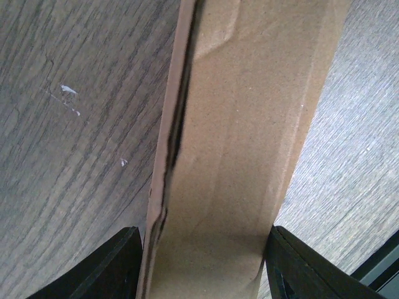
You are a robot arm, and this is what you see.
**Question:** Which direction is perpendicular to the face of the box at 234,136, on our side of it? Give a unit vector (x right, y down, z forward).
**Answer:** (0.04, 0.23, -0.97)

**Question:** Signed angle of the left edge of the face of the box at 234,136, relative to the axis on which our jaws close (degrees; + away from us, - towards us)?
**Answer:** -3

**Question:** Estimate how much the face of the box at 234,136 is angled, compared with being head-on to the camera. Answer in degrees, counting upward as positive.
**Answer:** -10

